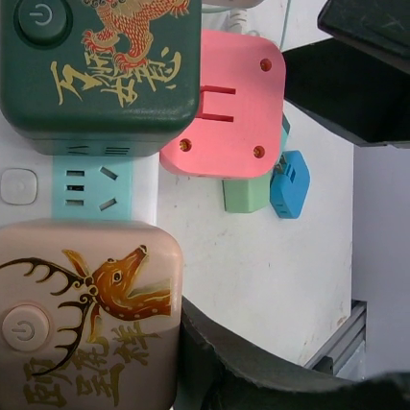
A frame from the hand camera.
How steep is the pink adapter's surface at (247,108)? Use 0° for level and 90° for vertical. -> 34 degrees
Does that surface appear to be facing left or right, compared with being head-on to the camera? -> right
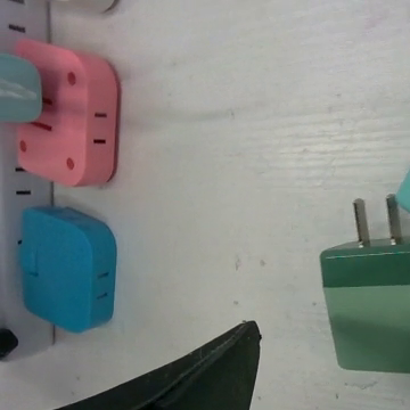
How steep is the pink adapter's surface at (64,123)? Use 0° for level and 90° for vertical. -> 4 degrees
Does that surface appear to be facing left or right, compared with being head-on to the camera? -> left
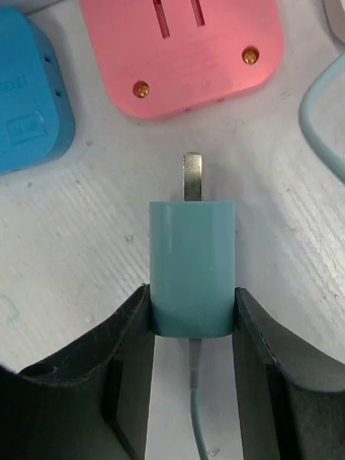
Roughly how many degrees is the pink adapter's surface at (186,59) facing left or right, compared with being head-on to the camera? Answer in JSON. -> {"direction": "left", "degrees": 5}
